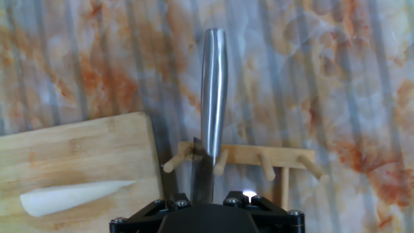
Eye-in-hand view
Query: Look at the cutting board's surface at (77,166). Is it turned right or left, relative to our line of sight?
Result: Left.
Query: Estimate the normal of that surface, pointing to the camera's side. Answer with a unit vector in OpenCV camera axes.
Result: x=-0.12, y=-0.01, z=-0.99
